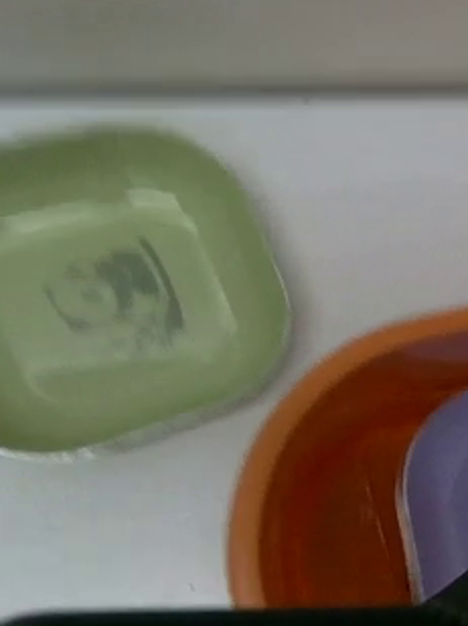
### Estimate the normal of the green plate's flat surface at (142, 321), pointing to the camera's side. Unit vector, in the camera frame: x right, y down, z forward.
x=0.00, y=-0.26, z=-0.96

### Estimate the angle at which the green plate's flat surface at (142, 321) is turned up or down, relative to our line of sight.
Up by 15°

